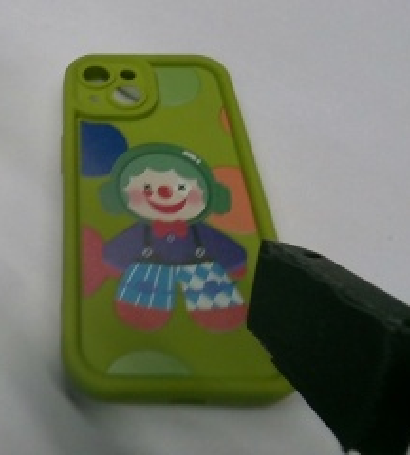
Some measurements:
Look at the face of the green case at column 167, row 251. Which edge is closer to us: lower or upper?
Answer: Lower.
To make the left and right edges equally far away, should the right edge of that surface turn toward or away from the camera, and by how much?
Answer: Turn it toward the camera by 13 degrees.
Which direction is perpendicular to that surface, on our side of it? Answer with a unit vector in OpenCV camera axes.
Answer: [0.27, -0.51, -0.82]
